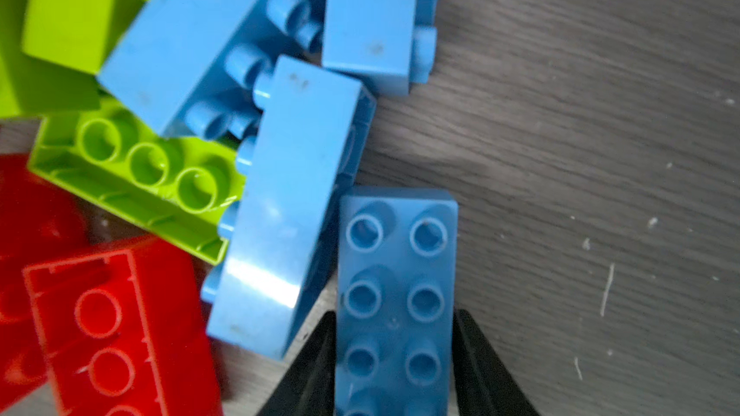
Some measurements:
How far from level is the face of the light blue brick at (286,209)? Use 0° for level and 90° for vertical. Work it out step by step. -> Normal (right, down, forward): [-0.10, 0.22, -0.97]
Up: [-0.14, 0.22, -0.97]
Result: 2 deg
